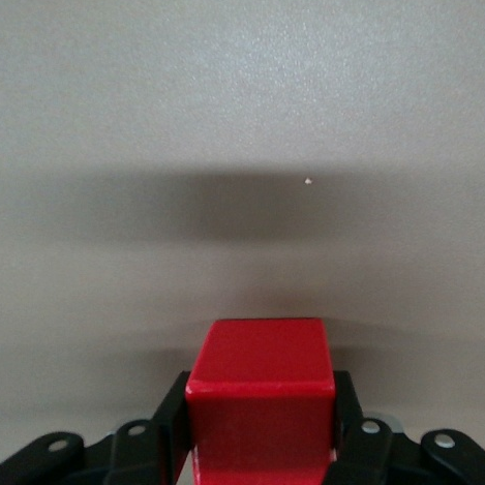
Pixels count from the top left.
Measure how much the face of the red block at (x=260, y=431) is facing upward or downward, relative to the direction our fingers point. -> downward by 9°
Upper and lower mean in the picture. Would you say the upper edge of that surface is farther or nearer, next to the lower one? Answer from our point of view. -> nearer
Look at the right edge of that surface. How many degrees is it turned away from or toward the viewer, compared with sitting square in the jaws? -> 0°
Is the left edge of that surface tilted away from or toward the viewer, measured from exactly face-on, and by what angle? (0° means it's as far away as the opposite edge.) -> away from the viewer by 4°
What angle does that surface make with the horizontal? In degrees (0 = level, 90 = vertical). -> 2°
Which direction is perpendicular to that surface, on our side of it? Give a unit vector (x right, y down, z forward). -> [-0.11, 0.25, -0.96]
